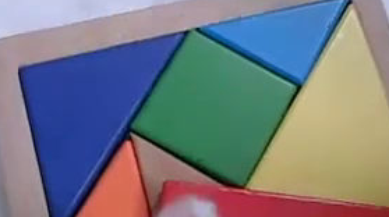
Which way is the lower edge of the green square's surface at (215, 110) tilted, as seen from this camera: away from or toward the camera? toward
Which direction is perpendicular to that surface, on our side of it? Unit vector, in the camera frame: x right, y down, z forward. (0.08, -0.34, -0.94)
